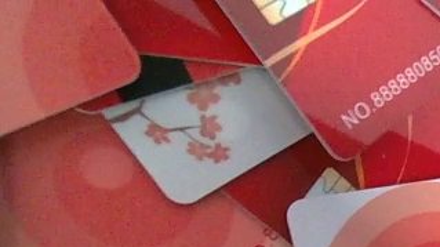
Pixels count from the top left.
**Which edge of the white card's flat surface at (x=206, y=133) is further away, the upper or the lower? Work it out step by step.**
Normal (right, down, forward): [0.14, -0.28, -0.95]
Result: upper

